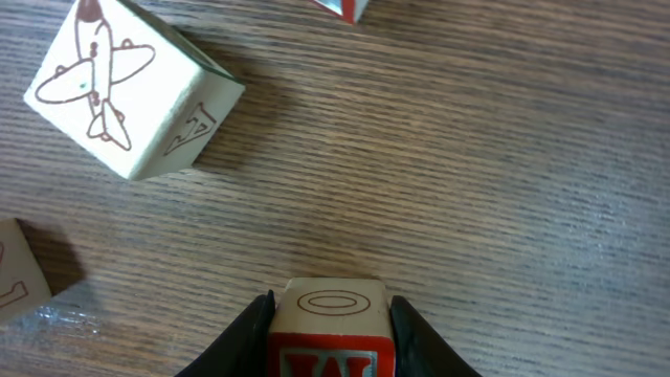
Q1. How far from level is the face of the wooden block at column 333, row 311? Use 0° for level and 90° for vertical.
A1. 87°.

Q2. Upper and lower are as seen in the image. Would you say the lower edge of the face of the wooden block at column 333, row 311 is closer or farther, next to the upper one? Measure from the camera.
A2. Closer.

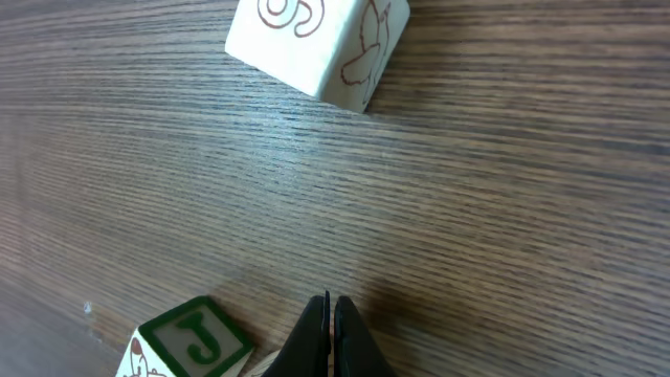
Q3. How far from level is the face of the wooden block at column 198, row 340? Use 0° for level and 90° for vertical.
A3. 89°.

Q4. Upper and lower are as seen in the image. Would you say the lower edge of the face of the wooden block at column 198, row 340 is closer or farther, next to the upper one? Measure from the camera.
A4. Closer.

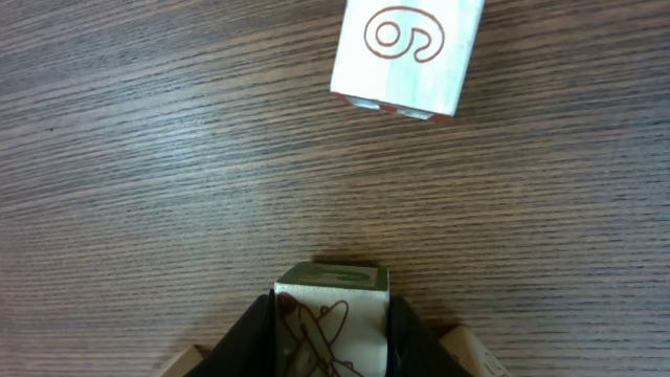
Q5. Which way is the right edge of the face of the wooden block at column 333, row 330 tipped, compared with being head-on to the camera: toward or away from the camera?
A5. Toward.

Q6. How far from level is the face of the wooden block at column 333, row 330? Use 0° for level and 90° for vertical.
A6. 7°.

